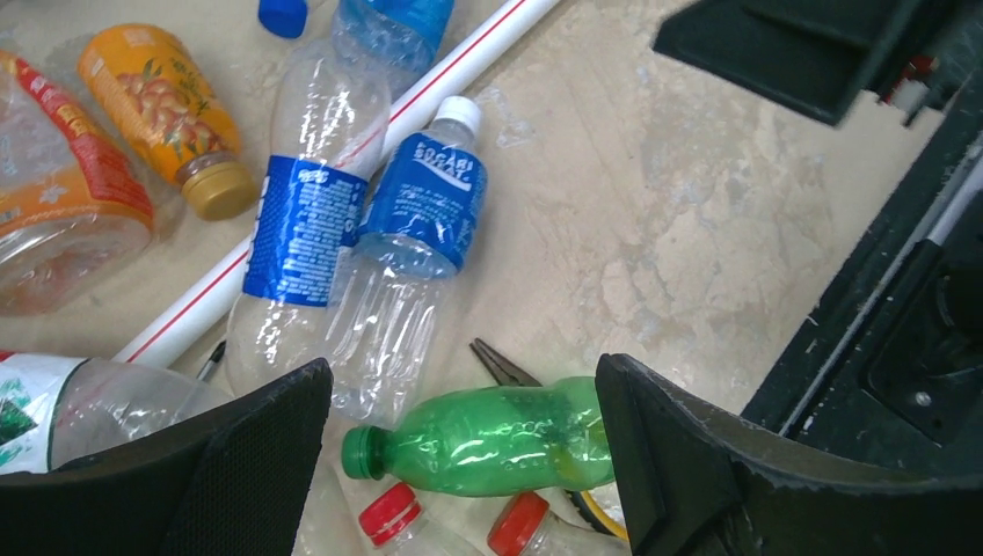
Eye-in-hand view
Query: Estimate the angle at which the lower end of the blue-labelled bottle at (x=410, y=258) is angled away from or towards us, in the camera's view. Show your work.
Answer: Ends: lower (x=348, y=417); upper (x=472, y=101)
Axis, upper to lower (right, down, forward): x=-0.30, y=0.91, z=-0.29
Result: 18° towards us
